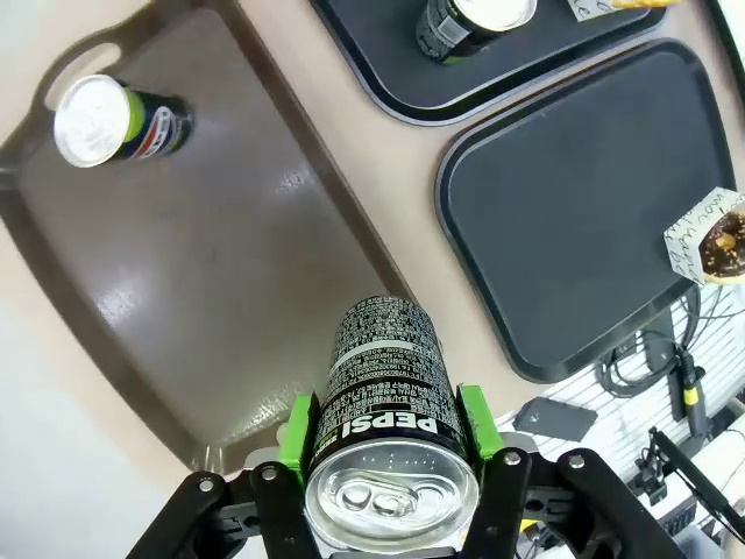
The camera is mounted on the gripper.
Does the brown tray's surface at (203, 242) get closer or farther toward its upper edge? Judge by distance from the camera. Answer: closer
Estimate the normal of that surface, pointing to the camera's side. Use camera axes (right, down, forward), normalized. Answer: [0.09, 0.32, -0.94]
